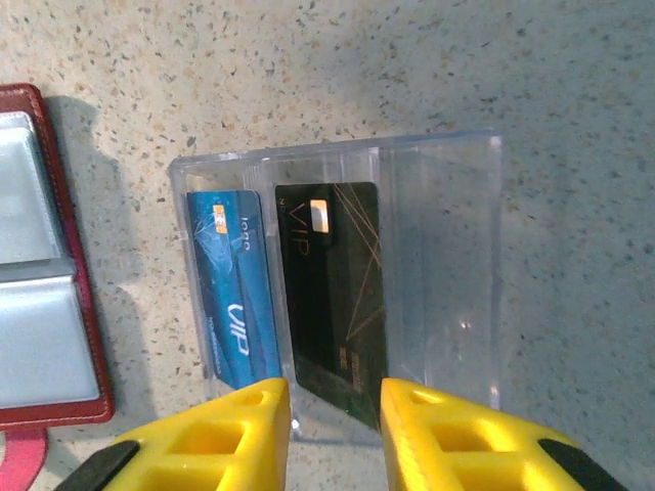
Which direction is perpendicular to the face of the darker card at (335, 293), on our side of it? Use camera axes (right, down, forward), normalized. [-0.68, 0.19, -0.71]
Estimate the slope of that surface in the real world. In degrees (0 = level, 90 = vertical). 41 degrees.
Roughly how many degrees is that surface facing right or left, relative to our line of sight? Left by 44 degrees.
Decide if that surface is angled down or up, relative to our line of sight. Down.
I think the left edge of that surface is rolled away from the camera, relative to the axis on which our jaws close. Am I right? Yes.
